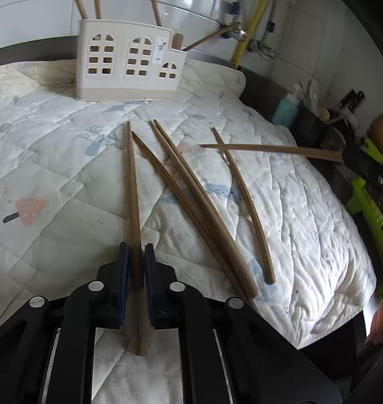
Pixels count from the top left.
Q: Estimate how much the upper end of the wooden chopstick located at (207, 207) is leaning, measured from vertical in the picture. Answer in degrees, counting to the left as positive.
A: 30
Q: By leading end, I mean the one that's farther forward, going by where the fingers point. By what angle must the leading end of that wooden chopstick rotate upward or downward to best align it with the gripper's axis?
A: turn it 36 deg downward
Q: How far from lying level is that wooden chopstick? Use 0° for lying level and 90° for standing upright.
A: 1 deg
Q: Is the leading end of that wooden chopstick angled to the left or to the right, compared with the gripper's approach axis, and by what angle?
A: 19 deg to the left
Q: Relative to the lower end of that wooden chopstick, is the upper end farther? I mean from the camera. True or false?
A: true
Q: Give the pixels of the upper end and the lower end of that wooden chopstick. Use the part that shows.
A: (150, 122) and (253, 298)
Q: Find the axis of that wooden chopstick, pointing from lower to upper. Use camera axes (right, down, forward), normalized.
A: x=-0.43, y=-0.76, z=0.49
